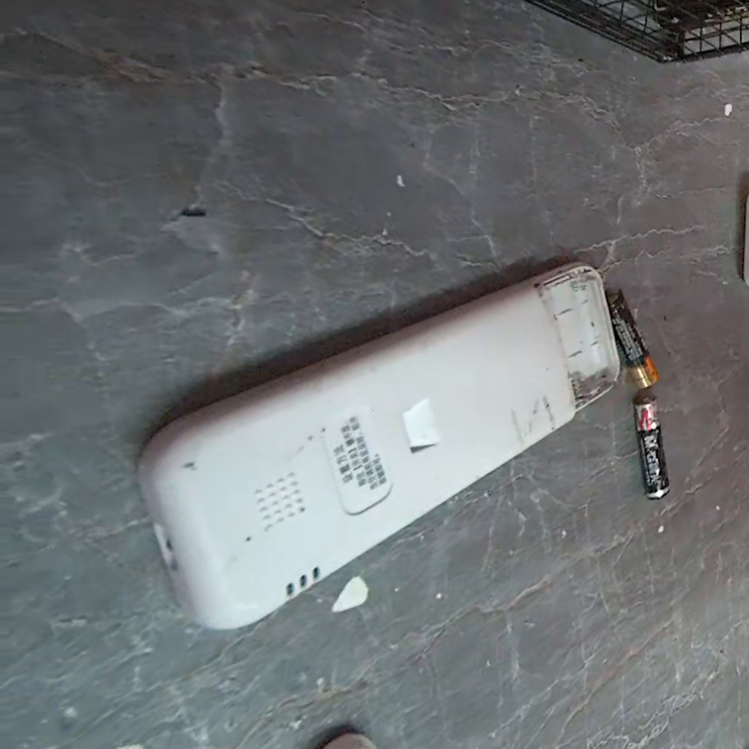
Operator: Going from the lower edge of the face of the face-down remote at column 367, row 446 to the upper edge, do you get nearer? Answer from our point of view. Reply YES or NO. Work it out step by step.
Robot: Normal (right, down, forward): x=0.44, y=0.08, z=-0.90
Result: YES
